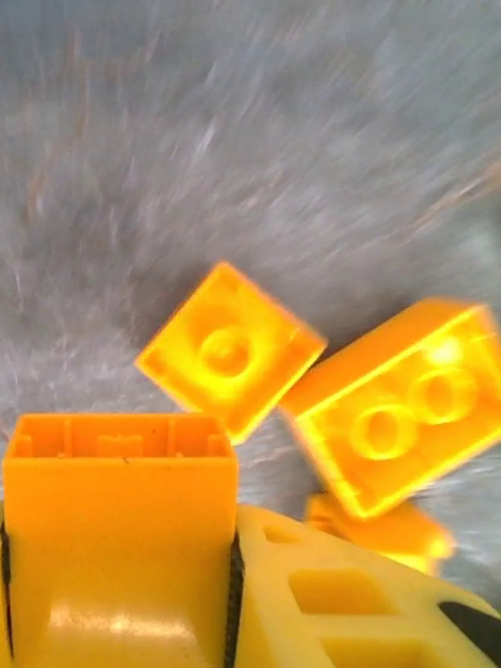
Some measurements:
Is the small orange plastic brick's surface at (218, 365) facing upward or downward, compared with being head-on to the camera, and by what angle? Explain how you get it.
Normal (right, down, forward): [0.11, 0.10, -0.99]
Result: 9° down
